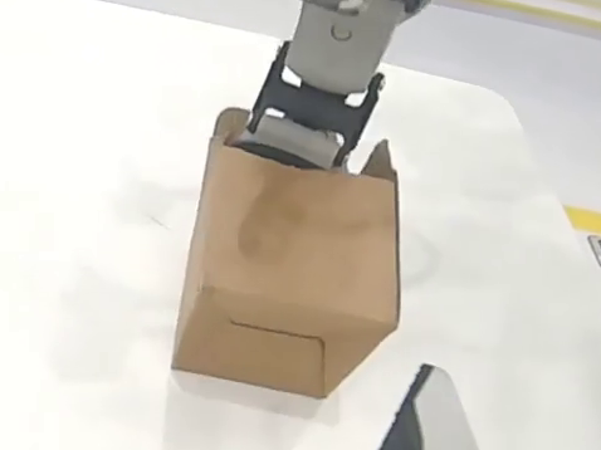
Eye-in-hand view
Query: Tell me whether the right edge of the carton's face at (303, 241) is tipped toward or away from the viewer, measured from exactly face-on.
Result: away from the viewer
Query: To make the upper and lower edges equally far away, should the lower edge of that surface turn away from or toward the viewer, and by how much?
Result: turn it 36 degrees away from the viewer
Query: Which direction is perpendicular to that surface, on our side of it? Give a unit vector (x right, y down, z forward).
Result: x=0.32, y=-0.58, z=-0.75
